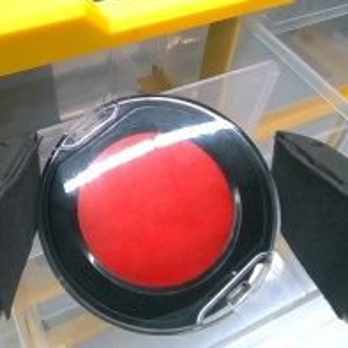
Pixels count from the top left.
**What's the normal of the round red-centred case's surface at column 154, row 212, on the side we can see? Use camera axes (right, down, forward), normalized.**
x=0.16, y=-0.21, z=-0.96

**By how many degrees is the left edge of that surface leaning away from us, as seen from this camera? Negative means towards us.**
-6

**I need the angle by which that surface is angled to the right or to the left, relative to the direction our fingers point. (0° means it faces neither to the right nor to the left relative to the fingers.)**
right by 1 deg

